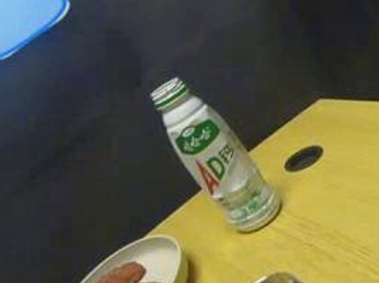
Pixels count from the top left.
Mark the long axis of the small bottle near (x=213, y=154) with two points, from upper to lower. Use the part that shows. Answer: (x=162, y=84) and (x=266, y=223)
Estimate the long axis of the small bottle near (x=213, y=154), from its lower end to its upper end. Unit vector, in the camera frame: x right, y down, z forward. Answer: (-0.55, -0.82, -0.15)
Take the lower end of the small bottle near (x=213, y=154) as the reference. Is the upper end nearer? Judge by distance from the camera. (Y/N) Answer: Y
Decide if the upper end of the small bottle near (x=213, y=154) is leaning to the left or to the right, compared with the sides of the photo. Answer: left
